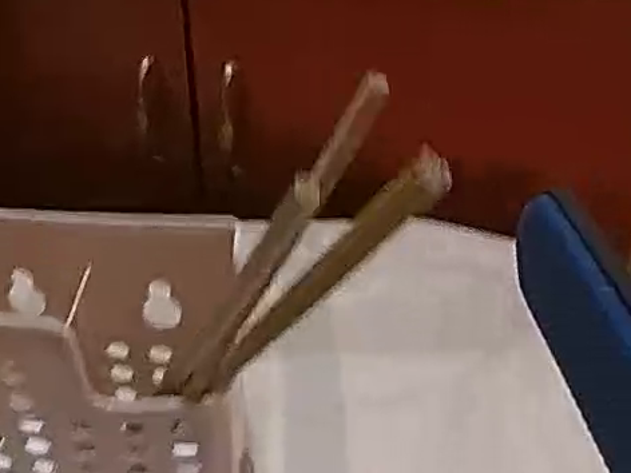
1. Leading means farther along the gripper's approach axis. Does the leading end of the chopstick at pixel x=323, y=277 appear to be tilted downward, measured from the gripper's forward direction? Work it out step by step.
Ends: left x=200, y=389; right x=440, y=158
Axis, right to left (right, down, forward): x=-0.49, y=0.53, z=0.70
Fingers: x=-0.11, y=-0.53, z=0.84
Result: Yes.
